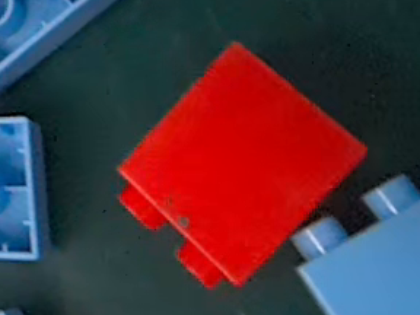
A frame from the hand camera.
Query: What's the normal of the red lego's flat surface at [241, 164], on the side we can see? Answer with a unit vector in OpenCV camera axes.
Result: (-0.06, -0.09, -0.99)
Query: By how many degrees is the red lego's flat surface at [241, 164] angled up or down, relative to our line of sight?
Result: 5 deg up.
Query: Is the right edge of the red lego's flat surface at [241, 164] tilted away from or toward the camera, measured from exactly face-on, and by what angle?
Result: 2 deg toward.
